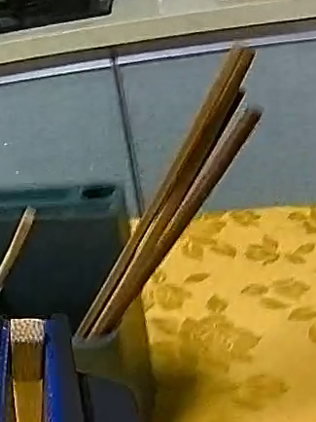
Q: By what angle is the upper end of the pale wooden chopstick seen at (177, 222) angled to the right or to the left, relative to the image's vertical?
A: right by 35°
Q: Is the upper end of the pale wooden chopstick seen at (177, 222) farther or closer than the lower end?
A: closer
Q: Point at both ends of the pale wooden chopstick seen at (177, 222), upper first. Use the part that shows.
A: (255, 107) and (94, 334)
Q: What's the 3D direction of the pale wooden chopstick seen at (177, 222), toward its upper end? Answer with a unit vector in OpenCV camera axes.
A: (0.50, -0.73, -0.47)
